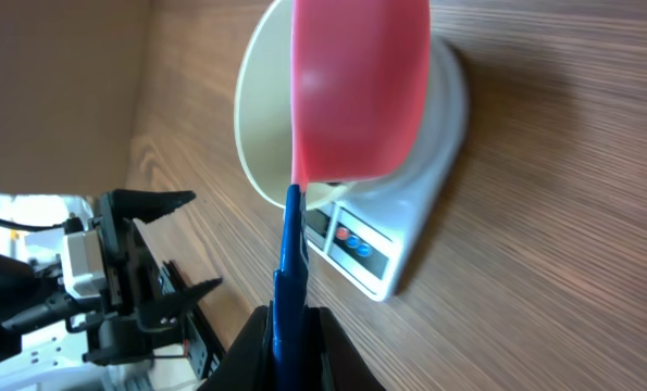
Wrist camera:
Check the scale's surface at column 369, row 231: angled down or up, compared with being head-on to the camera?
down
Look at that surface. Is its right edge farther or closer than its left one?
closer
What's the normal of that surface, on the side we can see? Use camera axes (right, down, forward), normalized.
[-0.74, 0.07, -0.67]
